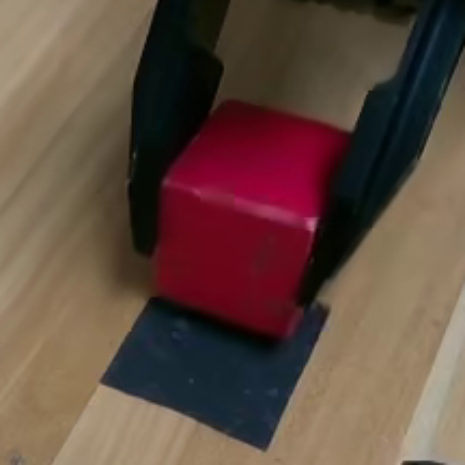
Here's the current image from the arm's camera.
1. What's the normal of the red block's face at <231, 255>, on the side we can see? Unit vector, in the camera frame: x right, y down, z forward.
x=-0.34, y=0.56, z=-0.76
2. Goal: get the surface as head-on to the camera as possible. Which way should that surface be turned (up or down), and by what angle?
Turn it 38 degrees up.
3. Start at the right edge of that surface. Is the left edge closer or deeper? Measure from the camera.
Deeper.
